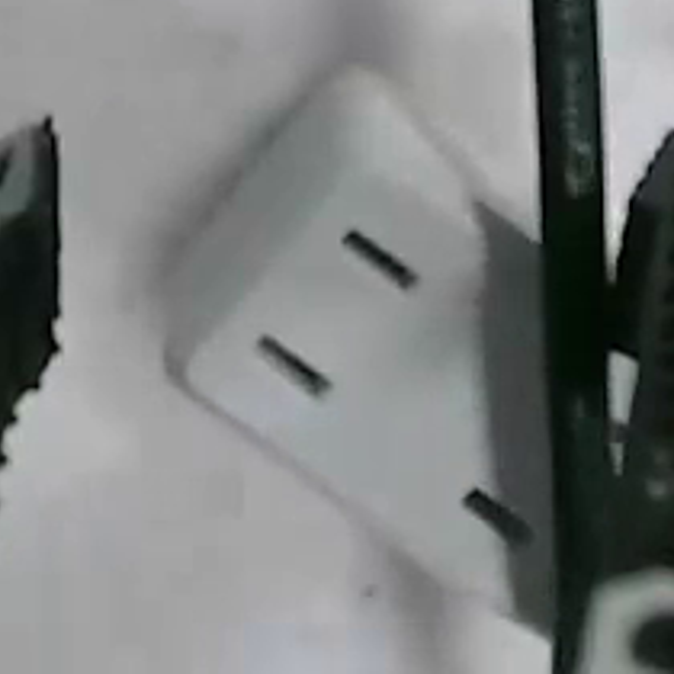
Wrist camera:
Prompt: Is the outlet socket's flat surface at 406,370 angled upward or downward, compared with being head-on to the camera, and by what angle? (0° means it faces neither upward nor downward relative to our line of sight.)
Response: down by 26°

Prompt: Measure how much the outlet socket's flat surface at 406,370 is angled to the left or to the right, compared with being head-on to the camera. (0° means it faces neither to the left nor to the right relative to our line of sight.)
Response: left by 2°

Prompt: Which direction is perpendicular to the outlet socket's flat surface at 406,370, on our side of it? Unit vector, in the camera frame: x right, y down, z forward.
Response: x=-0.08, y=0.42, z=-0.91

